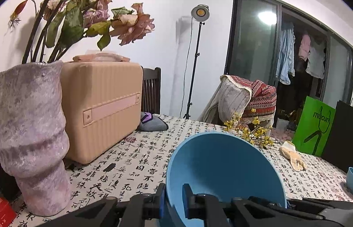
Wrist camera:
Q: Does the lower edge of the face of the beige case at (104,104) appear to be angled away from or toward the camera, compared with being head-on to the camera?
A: Away
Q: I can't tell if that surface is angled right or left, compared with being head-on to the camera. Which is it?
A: Right
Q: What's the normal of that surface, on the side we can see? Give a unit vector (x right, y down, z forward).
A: (0.96, 0.18, -0.22)
